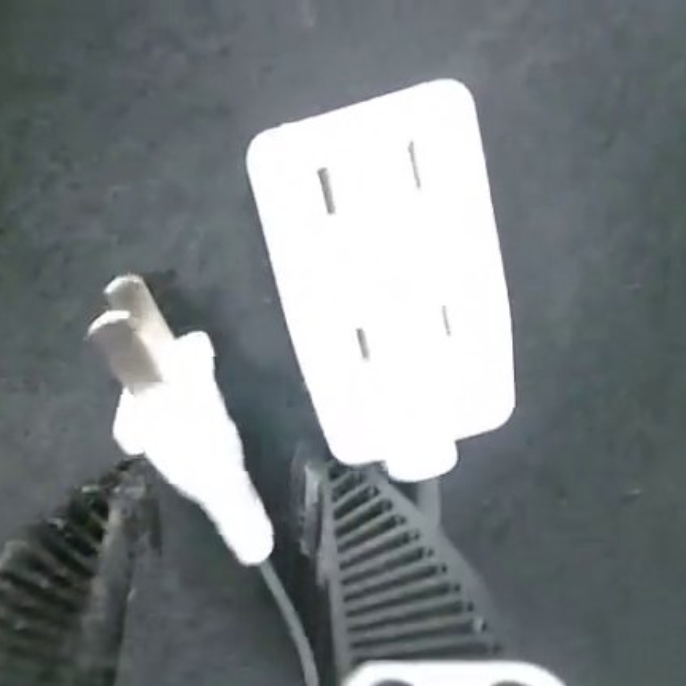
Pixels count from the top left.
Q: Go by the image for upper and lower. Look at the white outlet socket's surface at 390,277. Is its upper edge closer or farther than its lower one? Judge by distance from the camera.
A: closer
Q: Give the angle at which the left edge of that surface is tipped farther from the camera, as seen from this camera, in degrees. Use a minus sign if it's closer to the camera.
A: -10
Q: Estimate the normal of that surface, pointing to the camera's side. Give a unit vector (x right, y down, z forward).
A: (0.11, 0.27, -0.96)
